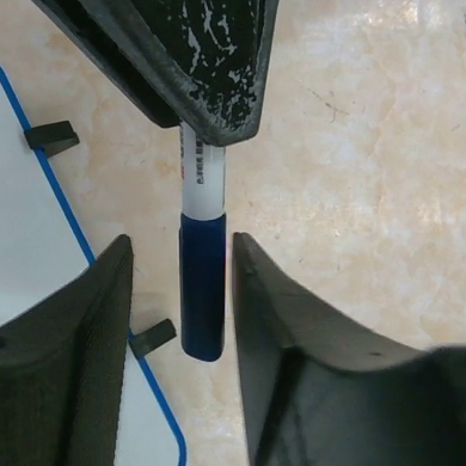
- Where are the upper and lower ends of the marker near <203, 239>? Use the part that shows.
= <202, 123> and <204, 360>
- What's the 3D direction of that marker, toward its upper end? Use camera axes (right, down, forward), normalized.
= [0.02, -0.85, -0.53]
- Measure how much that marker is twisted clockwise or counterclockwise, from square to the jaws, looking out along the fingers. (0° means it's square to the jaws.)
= CCW by 2°.
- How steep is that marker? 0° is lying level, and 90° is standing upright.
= 26°.
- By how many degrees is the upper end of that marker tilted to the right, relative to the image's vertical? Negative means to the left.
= 0
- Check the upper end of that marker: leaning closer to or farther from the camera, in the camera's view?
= Closer.
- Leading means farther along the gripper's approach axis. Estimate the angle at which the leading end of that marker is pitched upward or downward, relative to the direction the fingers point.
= Up by 66°.
